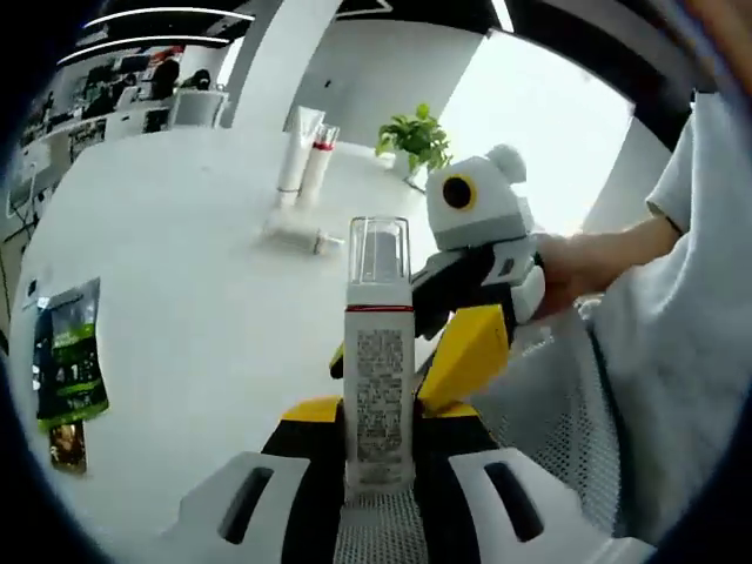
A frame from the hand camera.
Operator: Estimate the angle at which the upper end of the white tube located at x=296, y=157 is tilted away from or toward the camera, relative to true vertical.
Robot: 1° away
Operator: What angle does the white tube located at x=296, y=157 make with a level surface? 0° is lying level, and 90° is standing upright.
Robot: 89°
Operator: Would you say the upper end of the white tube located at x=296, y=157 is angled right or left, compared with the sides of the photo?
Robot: right
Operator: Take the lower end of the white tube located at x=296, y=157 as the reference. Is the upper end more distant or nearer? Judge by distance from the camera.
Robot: nearer
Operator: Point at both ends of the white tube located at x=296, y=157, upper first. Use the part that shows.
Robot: x=312, y=108 and x=283, y=207
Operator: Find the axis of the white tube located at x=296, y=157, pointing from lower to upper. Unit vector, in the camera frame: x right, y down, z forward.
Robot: x=0.36, y=-0.75, z=-0.55
